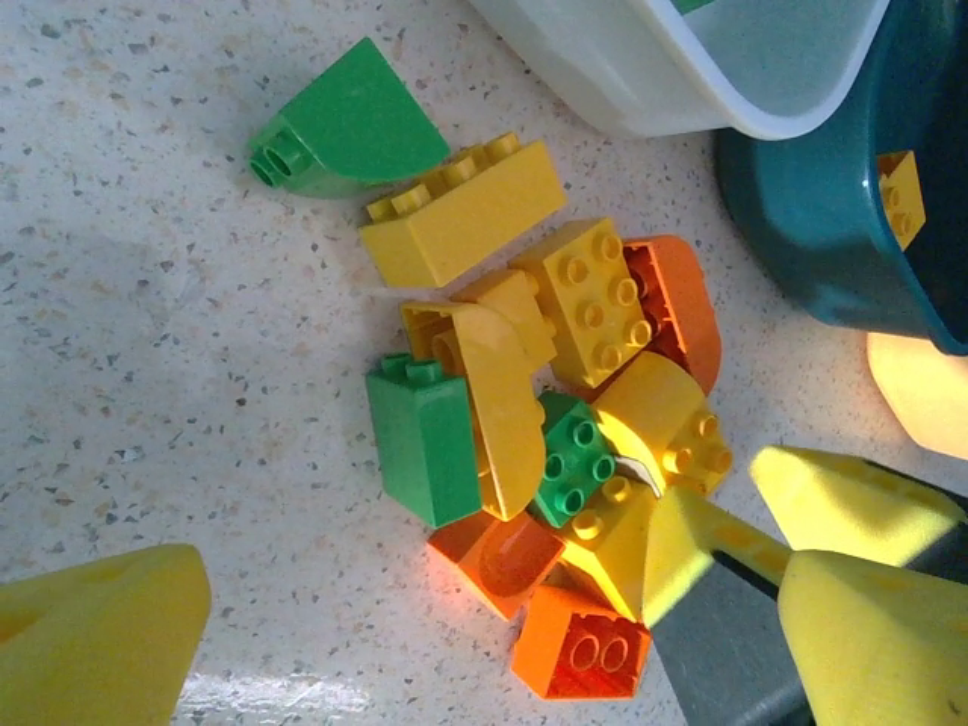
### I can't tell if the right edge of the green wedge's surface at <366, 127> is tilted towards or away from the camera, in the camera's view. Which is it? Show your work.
Normal (right, down, forward): (0.55, 0.11, -0.83)
Result: away from the camera

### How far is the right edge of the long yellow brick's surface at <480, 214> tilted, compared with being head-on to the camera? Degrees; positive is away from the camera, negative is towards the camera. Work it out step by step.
Normal (right, down, forward): (0.55, 0.12, -0.83)
Result: 33

